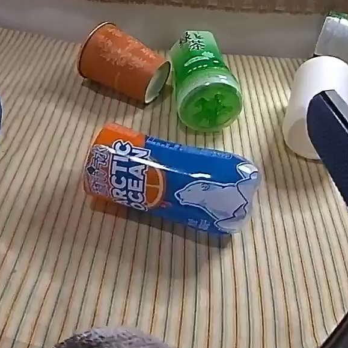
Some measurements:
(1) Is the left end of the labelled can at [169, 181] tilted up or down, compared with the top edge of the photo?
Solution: up
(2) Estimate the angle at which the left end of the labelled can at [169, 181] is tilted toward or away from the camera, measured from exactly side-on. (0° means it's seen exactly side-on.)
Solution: 8° away
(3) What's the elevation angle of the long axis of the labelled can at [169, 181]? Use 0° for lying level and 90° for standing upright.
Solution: 1°
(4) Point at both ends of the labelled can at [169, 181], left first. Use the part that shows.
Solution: [87, 154] and [253, 202]
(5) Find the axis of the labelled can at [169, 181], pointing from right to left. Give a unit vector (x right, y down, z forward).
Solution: [-0.95, -0.29, 0.12]
